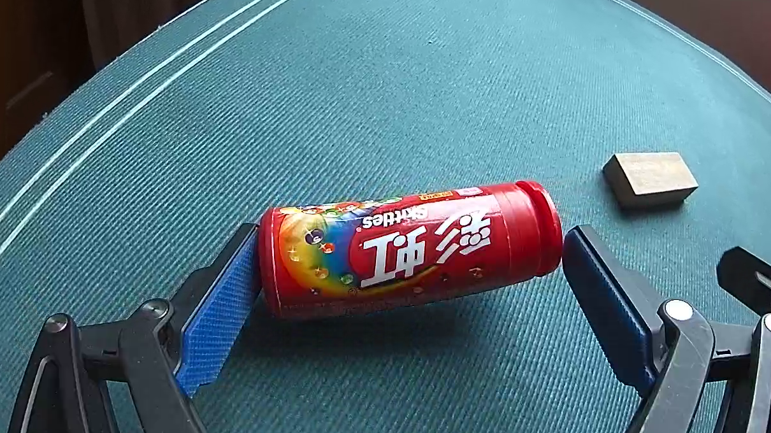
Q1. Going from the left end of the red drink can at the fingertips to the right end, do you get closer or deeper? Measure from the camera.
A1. Deeper

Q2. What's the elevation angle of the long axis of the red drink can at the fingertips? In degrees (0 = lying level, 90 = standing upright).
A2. 7 degrees

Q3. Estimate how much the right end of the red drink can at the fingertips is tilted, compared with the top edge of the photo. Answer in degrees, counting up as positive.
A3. 9

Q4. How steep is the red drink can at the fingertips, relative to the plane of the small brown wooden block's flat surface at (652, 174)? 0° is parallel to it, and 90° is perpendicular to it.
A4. 6 degrees

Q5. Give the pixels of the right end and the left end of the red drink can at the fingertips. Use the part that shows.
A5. (560, 221) and (260, 268)

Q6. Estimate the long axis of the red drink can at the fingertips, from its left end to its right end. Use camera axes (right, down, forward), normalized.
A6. (0.98, -0.14, 0.11)

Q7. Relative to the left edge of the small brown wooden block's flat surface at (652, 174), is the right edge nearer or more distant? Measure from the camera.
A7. More distant

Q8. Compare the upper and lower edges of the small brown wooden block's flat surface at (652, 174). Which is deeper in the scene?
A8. The upper edge

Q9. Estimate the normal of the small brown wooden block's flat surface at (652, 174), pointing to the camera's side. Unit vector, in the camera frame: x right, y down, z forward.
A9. (0.15, -0.48, -0.87)

